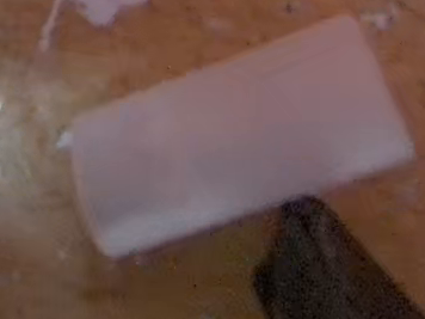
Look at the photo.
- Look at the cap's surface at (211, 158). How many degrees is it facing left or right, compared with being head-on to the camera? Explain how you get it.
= Normal (right, down, forward): [-0.04, 0.36, -0.93]
Result: 3° left
